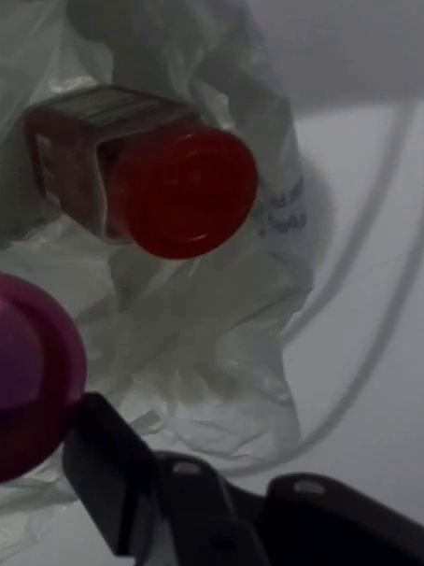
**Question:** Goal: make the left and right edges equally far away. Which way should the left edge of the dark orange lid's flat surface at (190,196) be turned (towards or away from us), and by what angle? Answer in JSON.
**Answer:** {"turn": "away", "degrees": 27}

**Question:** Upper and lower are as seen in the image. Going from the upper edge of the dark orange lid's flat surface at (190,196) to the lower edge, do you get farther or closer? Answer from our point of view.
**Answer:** farther

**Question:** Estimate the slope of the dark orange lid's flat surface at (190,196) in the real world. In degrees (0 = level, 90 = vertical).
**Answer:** 3 degrees

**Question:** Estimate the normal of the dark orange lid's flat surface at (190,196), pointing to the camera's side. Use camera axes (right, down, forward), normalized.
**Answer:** [0.45, 0.36, -0.82]

